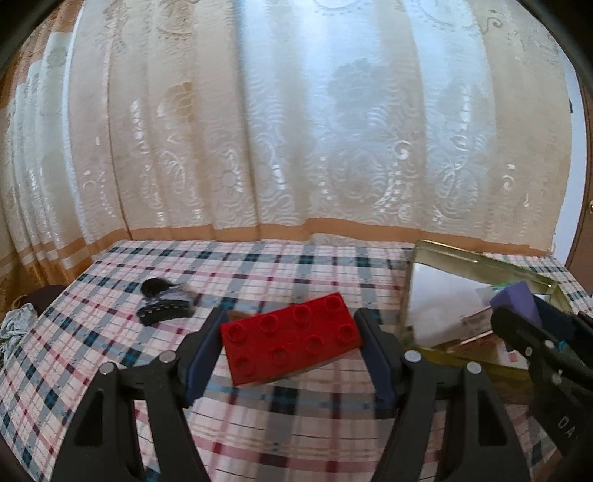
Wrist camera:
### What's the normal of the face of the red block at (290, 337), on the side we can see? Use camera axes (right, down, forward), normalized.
(0.04, -0.69, -0.72)

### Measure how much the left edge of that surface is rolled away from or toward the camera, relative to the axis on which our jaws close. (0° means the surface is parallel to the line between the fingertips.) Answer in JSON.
{"direction": "none", "degrees": 0}

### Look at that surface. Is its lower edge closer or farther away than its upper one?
closer

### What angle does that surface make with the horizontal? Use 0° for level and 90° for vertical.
19°

